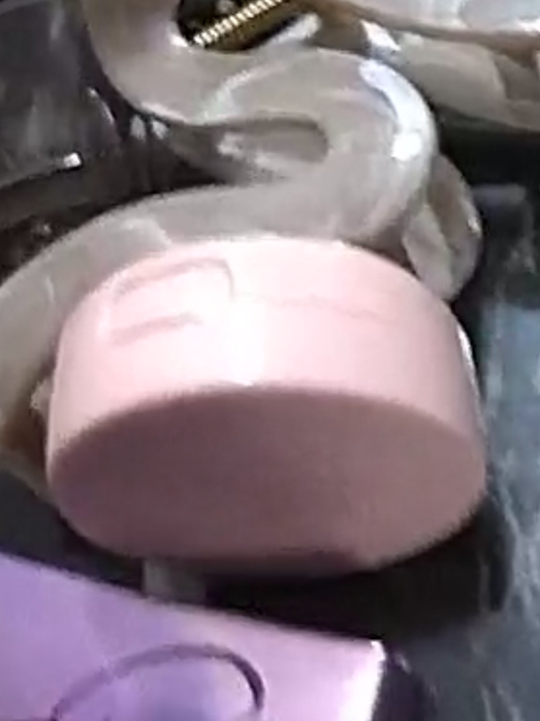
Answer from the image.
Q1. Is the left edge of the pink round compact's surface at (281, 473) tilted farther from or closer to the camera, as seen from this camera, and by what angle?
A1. Closer to the camera by 3 degrees.

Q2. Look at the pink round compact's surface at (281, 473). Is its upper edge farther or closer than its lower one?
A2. Closer.

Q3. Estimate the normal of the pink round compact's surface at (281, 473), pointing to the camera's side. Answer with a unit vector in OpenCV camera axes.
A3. [0.02, 0.82, -0.57]

